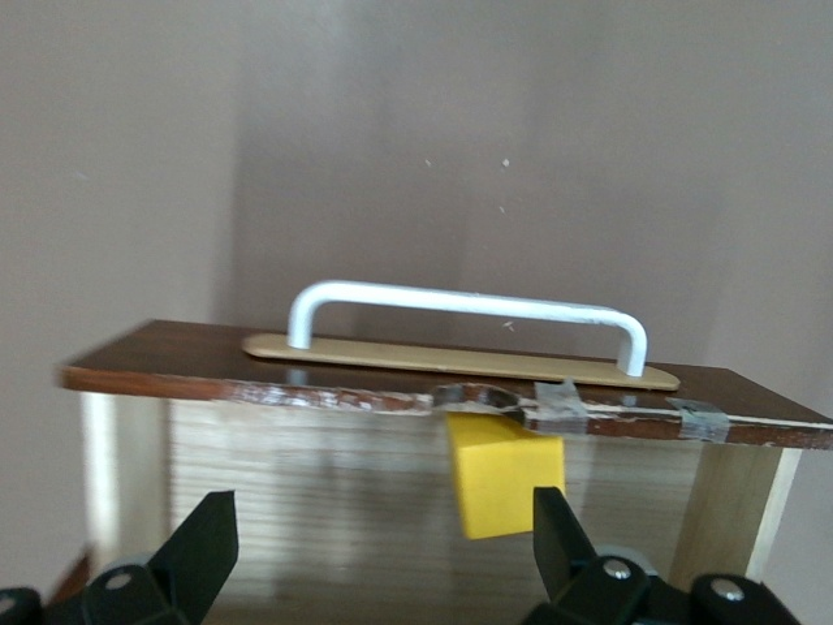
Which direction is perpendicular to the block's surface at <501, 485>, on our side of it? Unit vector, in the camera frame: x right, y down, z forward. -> [0.04, 0.25, -0.97]
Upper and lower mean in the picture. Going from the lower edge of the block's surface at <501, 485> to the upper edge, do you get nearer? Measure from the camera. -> yes
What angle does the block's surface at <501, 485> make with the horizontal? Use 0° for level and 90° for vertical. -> 2°
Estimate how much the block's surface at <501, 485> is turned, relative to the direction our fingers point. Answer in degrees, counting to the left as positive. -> -2
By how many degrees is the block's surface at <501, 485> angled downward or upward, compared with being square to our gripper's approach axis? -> down by 8°
